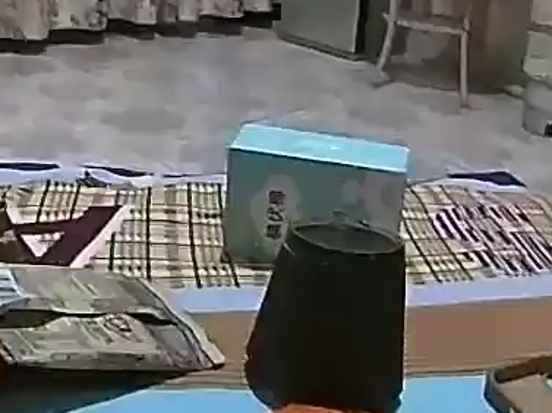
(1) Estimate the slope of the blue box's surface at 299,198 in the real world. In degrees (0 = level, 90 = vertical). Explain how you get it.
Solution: Normal (right, down, forward): (-0.20, 0.31, -0.93)
Up: (0.10, -0.92, -0.38)
Result: 87 degrees
